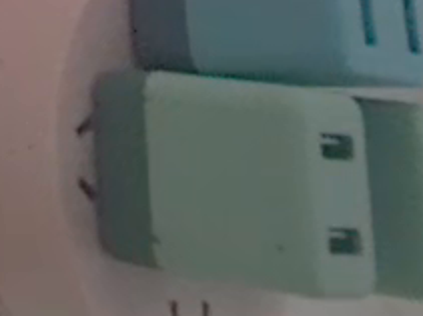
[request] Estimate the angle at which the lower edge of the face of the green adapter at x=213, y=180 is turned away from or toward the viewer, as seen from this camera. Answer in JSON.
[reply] {"direction": "away", "degrees": 2}
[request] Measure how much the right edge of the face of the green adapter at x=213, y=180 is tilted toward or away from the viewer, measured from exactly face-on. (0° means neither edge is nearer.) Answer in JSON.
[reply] {"direction": "toward", "degrees": 27}
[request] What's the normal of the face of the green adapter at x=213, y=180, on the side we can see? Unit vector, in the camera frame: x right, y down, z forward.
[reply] x=-0.45, y=0.03, z=-0.89
